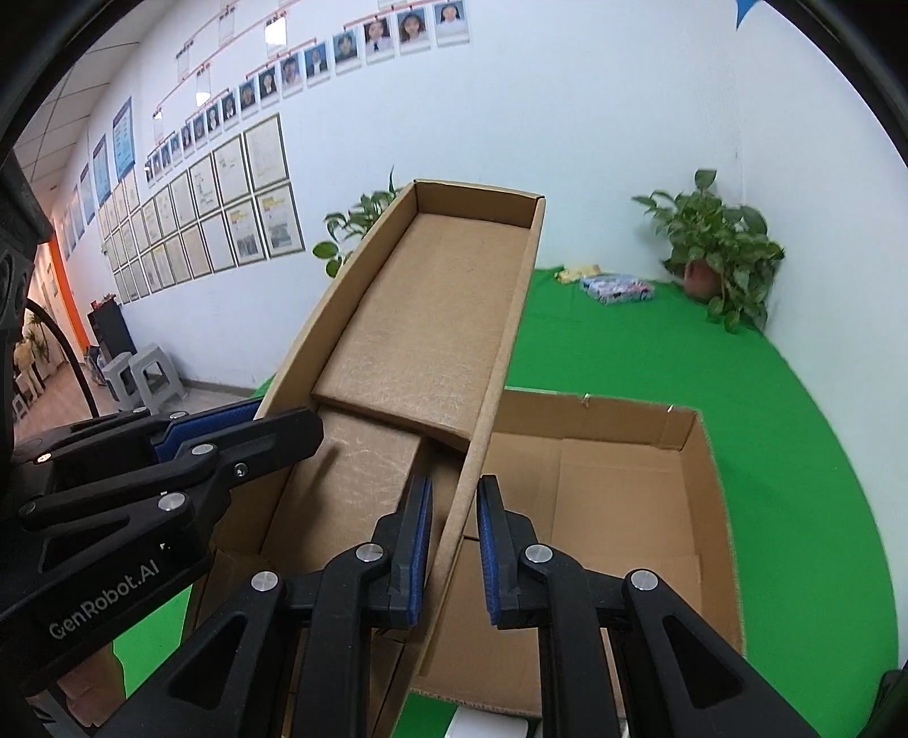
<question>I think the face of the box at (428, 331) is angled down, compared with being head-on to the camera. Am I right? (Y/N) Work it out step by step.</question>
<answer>Normal (right, down, forward): [-0.05, -0.53, -0.85]
Result: N</answer>
